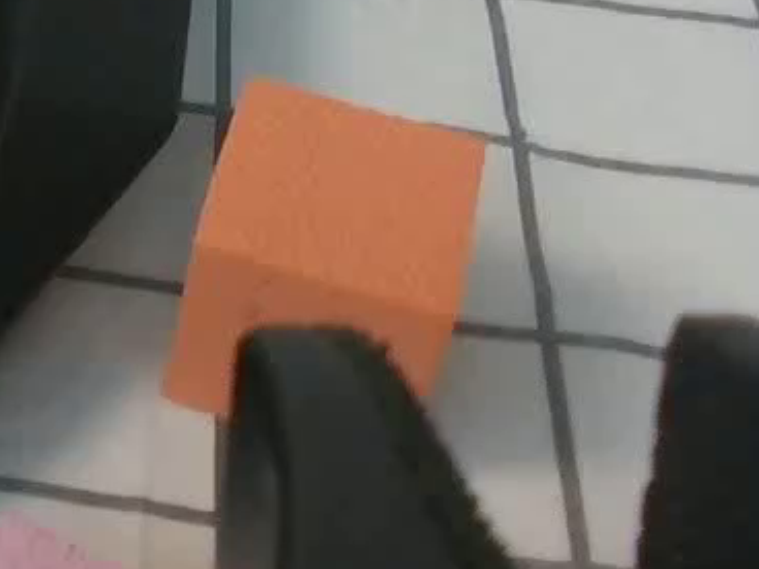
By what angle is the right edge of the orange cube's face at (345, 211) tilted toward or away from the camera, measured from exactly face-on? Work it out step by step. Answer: Normal (right, down, forward): x=0.09, y=-0.61, z=-0.79
Result: 5 degrees away
